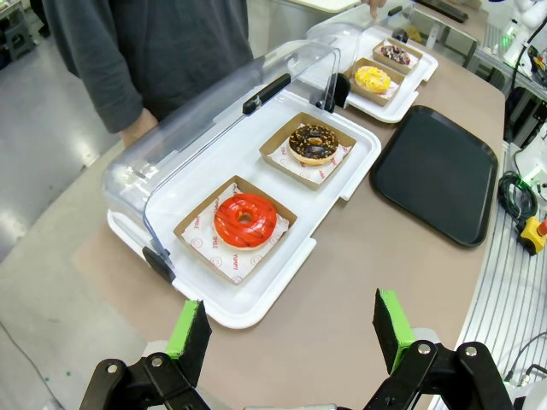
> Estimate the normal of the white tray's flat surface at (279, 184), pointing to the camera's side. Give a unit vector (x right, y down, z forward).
[0.04, -0.54, -0.84]
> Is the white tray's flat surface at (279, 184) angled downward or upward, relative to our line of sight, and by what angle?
Up by 37°
